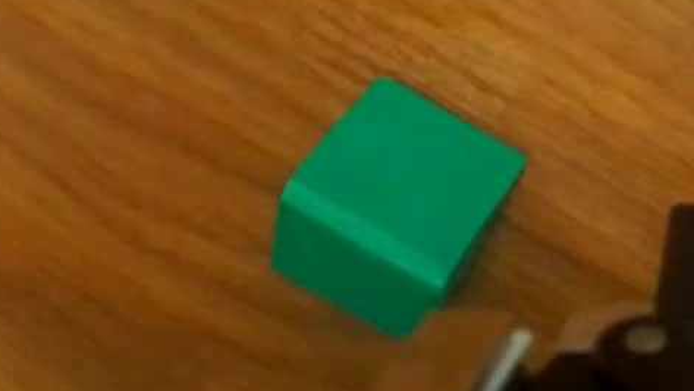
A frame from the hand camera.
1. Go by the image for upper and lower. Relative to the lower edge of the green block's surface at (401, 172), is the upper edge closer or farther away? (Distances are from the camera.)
Farther away
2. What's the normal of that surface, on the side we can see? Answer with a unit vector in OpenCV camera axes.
(0.15, -0.53, -0.83)
